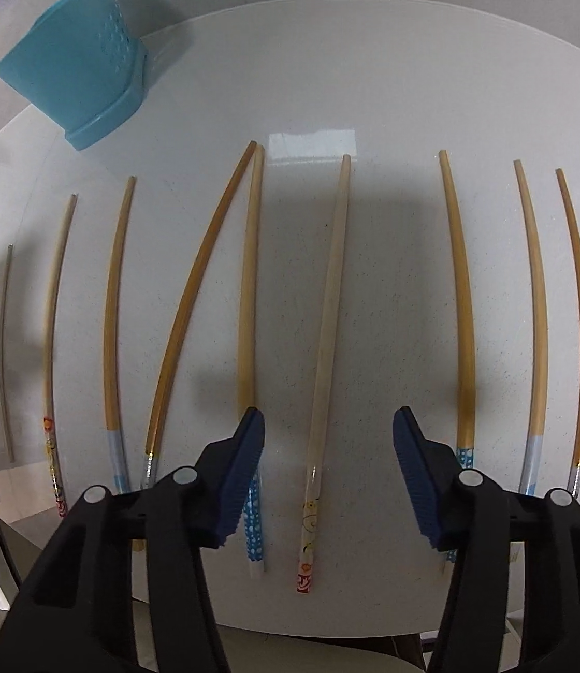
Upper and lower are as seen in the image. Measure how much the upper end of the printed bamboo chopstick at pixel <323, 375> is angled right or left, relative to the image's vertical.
6° right
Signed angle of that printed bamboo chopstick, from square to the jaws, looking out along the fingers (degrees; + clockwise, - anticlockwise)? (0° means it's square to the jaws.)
6
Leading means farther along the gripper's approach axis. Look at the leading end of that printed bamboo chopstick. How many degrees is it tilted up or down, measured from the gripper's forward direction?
69° up
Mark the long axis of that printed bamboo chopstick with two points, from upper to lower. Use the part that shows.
<346, 154> and <302, 593>
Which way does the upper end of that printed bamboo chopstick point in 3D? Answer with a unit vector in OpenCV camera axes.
(0.11, -0.99, 0.09)
